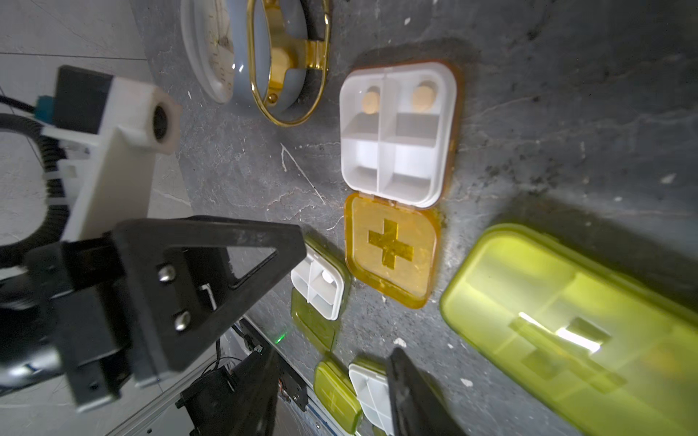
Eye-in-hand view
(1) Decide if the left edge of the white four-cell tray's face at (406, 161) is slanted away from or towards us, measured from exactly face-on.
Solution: away
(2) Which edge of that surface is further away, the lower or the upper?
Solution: lower
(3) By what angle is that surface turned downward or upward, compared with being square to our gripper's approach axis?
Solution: 0 degrees
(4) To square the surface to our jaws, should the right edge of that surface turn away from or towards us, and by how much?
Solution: turn it away from us by 39 degrees
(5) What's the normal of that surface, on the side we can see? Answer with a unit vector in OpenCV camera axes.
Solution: [-0.60, 0.34, -0.73]
